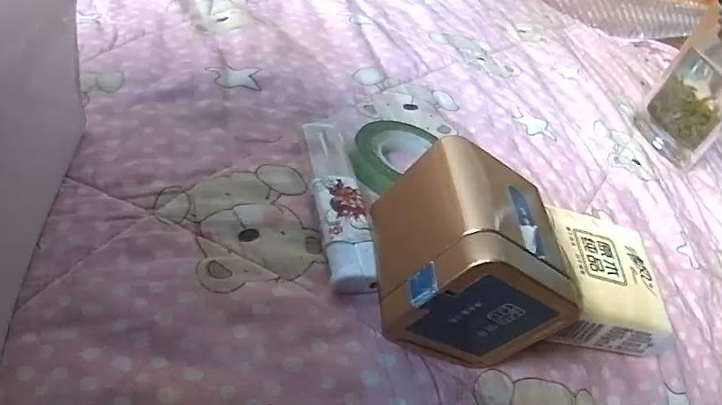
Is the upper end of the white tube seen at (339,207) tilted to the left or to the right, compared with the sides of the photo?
Left
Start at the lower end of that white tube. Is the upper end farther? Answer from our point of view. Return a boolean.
True
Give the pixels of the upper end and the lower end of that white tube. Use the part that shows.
(319,121) and (358,294)
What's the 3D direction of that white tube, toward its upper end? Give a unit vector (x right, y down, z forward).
x=-0.17, y=-0.67, z=0.73
